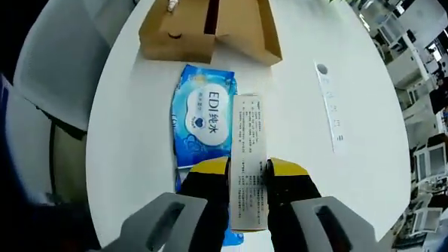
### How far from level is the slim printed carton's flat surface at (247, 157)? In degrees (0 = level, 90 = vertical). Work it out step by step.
Normal (right, down, forward): x=-0.04, y=-0.40, z=-0.92
Up: x=0.14, y=-0.22, z=-0.97
Result: 15°

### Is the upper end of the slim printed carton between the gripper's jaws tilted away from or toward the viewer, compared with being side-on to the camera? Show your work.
Ends: upper (247, 94); lower (248, 232)
Axis, lower to upper (right, down, forward): x=0.07, y=-0.92, z=0.38
Result: Away

